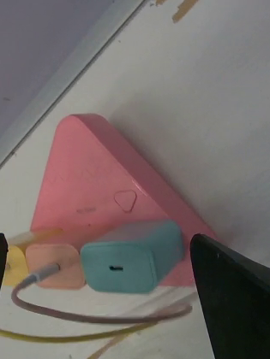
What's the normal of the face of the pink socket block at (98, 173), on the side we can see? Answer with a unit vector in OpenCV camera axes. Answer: x=-0.44, y=0.00, z=-0.90
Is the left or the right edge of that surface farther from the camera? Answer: The left edge.
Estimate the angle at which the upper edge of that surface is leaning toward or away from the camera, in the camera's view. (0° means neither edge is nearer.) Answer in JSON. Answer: {"direction": "away", "degrees": 1}
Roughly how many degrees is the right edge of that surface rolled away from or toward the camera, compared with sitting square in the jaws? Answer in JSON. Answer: {"direction": "toward", "degrees": 32}
